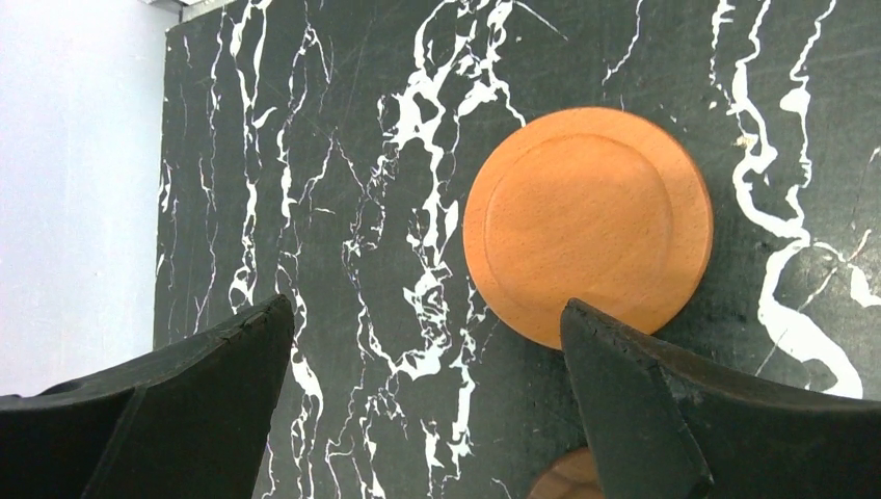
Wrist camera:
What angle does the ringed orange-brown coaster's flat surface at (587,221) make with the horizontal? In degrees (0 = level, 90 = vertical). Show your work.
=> Normal (right, down, forward): (-0.54, -0.02, -0.84)
Up: (-0.53, -0.02, -0.85)
Result: 0 degrees.
